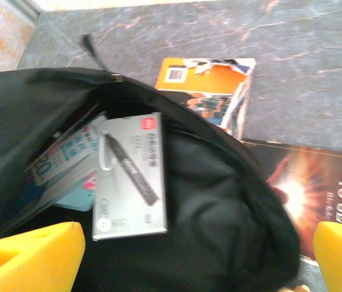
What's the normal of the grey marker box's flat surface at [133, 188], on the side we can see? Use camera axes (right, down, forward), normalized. [-0.23, -0.31, -0.92]
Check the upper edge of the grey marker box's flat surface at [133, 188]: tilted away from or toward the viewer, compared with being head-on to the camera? away
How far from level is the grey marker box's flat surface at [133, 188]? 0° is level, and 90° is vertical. 7°
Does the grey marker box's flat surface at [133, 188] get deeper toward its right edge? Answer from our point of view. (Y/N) N
